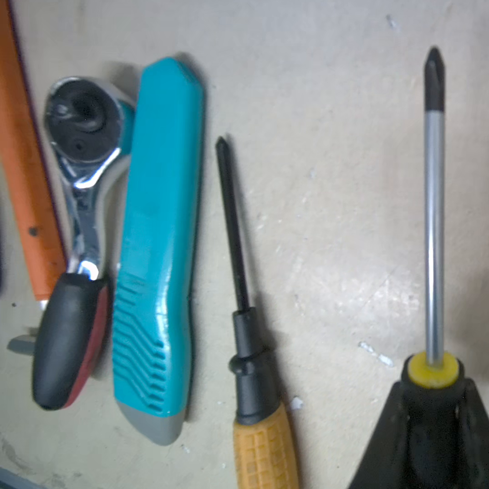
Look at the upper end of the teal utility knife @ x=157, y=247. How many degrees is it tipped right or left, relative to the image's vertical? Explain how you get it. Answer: Ends: upper x=171, y=58; lower x=141, y=452
Result: 4° right.
